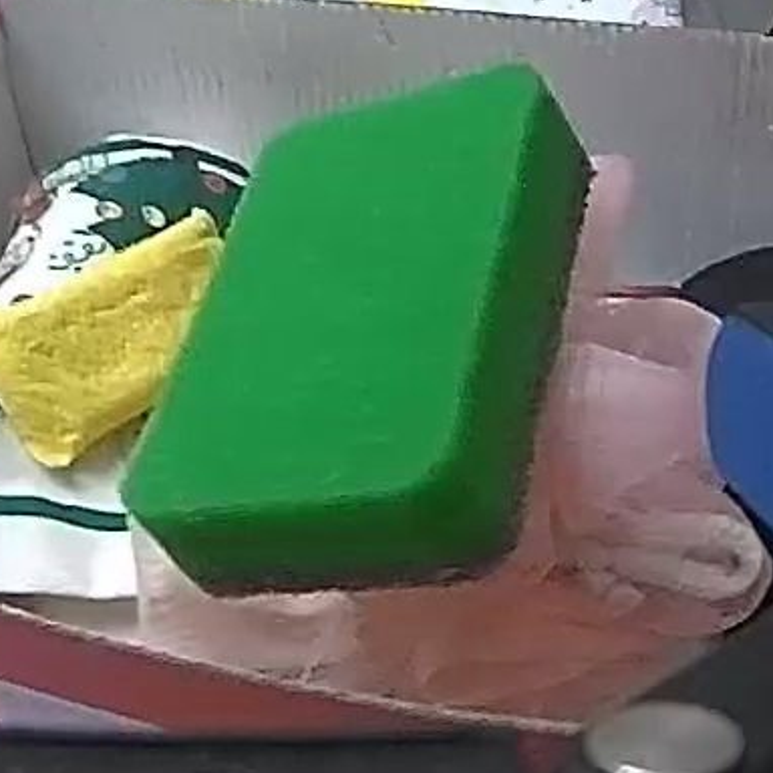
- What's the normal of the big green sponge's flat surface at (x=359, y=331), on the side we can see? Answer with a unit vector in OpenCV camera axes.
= x=-0.42, y=-0.59, z=-0.69
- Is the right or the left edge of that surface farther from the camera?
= left
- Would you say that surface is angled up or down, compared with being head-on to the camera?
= up
